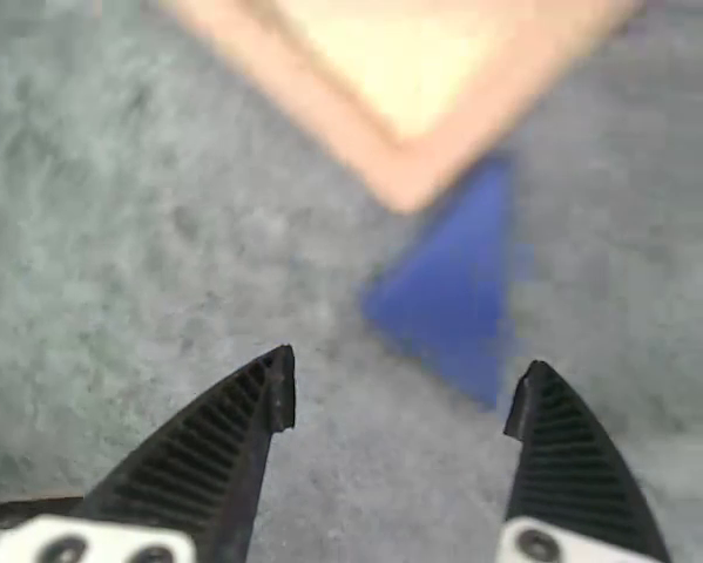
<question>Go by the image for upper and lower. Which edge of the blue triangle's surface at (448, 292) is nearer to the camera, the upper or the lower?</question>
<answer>Upper.</answer>
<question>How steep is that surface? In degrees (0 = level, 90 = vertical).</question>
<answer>3°.</answer>
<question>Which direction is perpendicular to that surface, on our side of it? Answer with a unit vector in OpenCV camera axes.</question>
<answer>[0.03, 0.50, -0.87]</answer>
